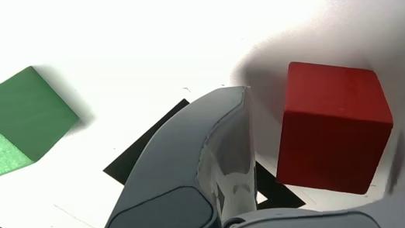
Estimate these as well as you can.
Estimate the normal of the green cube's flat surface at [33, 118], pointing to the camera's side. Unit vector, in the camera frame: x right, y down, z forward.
(0.83, -0.25, -0.50)
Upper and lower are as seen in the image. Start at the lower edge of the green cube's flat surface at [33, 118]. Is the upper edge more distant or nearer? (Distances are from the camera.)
More distant
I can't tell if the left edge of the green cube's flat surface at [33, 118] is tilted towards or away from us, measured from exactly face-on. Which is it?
Towards
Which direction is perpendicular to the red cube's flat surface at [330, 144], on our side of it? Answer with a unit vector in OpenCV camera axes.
(-0.28, 0.53, -0.80)
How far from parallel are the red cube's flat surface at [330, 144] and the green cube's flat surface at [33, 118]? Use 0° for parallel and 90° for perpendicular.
88°
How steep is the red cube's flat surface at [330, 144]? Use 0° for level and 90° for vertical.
3°
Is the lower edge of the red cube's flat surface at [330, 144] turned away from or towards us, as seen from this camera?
Away
